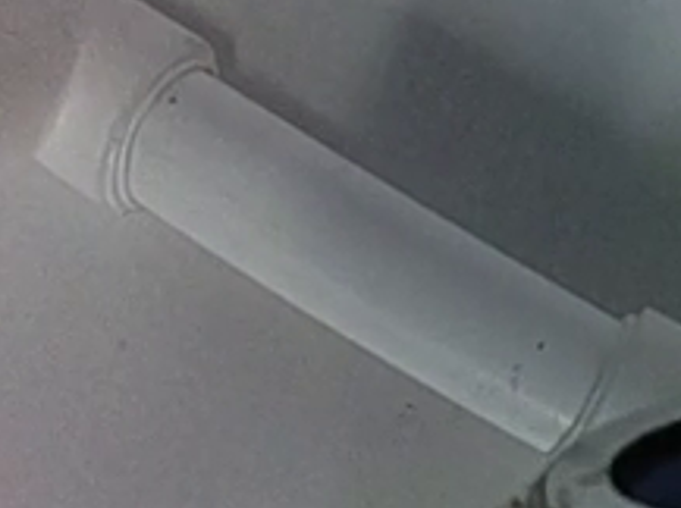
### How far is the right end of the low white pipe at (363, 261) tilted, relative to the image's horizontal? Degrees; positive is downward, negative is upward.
34

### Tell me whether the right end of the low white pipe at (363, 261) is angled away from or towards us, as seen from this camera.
towards

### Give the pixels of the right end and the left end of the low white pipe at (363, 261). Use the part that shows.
(584, 402) and (148, 111)

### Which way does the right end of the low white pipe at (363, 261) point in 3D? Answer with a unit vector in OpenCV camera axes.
[0.82, 0.53, -0.22]

